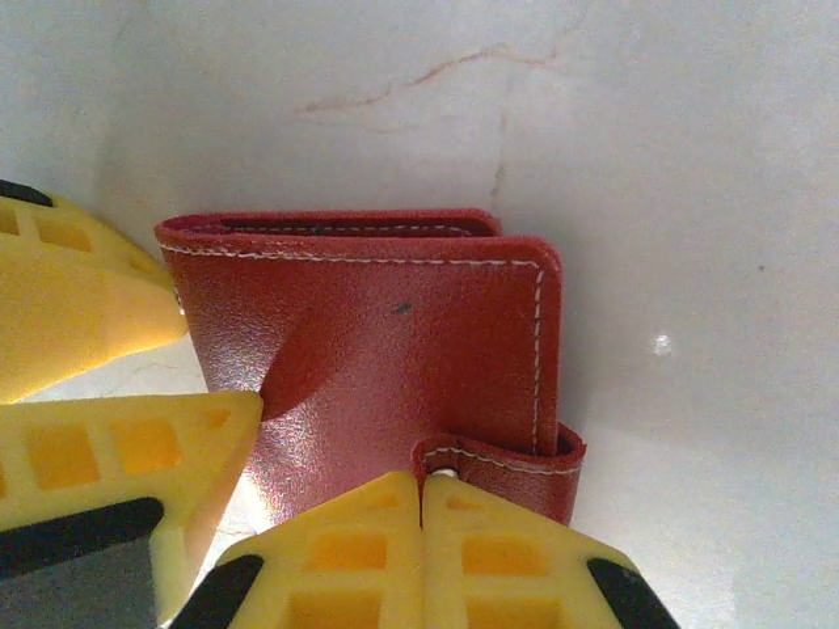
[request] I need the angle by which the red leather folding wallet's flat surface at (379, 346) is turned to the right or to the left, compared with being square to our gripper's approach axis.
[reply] 20 deg left.
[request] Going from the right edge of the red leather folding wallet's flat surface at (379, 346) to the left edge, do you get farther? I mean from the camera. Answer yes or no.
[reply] Yes.
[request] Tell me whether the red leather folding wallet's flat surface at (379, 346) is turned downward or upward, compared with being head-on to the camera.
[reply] Down.
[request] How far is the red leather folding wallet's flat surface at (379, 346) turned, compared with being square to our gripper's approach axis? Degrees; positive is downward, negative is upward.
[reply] 1
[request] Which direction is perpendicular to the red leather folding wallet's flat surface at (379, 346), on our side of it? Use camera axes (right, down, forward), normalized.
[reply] x=-0.35, y=0.44, z=-0.83
